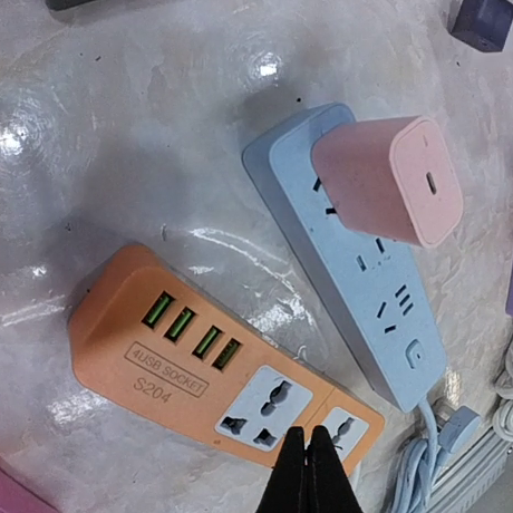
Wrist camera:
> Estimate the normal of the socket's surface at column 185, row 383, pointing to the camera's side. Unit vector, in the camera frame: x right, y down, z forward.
[0.44, 0.21, -0.87]
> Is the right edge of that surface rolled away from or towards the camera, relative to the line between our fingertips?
away
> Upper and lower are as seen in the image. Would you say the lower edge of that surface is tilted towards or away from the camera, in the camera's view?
away
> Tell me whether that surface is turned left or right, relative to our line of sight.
right
